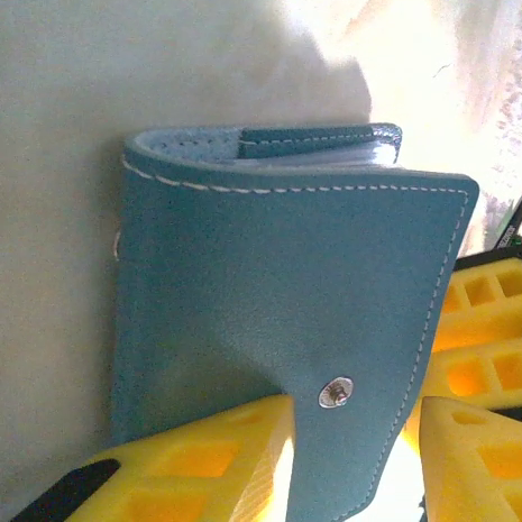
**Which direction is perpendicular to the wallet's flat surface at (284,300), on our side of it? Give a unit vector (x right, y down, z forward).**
(0.45, 0.43, -0.78)

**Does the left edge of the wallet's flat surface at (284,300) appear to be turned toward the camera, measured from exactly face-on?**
yes

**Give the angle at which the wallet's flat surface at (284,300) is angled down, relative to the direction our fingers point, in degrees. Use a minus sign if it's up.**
5

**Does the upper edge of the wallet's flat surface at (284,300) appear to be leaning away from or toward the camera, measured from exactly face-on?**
toward

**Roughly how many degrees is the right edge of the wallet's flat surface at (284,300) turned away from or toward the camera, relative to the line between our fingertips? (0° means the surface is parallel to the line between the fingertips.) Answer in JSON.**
{"direction": "away", "degrees": 37}

